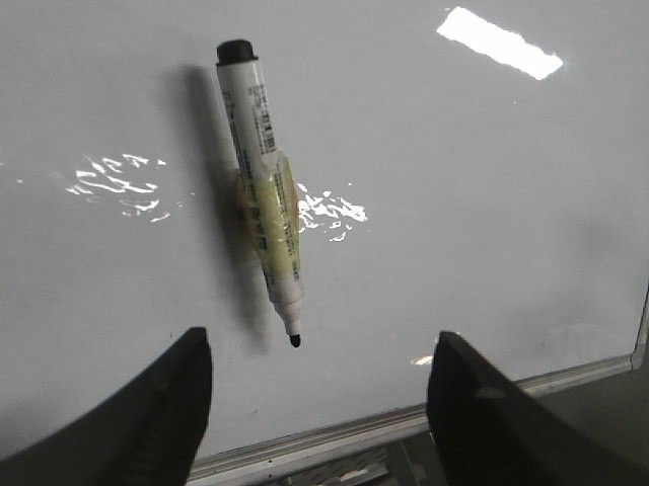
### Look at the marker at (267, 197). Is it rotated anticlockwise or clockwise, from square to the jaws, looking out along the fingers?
anticlockwise

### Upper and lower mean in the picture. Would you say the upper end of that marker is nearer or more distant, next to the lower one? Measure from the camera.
nearer

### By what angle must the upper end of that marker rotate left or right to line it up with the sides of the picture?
turn it 12° right

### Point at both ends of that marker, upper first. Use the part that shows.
(234, 40) and (299, 346)

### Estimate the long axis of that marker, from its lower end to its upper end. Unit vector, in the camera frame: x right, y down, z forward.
[-0.16, -0.91, -0.39]

